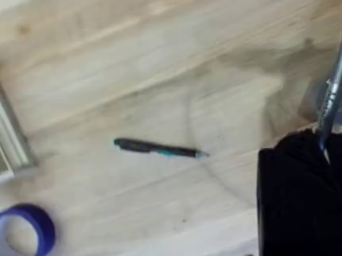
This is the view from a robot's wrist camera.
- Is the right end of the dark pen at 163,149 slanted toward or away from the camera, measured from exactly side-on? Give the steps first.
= Ends: right 208,155; left 113,142
Axis, left to right (right, down, forward): x=0.94, y=0.13, z=-0.32
Result: toward the camera
